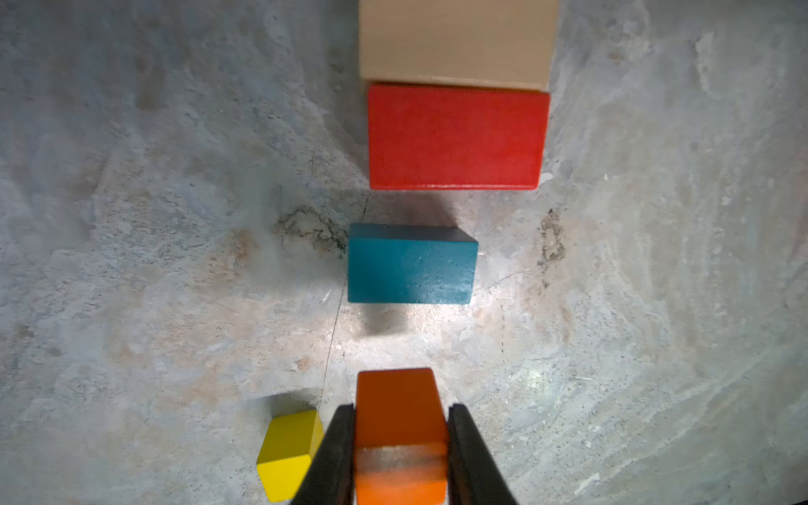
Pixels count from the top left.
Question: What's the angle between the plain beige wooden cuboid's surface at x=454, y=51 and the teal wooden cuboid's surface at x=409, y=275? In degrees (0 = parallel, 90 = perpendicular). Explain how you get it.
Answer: Normal (right, down, forward): (0.10, 0.31, -0.94)
Other normal: (0.14, 0.28, -0.95)
Result: 3°

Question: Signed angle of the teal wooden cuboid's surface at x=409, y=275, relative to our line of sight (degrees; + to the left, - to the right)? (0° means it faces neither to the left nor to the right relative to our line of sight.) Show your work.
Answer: Normal (right, down, forward): (0.14, 0.28, -0.95)
Result: -10

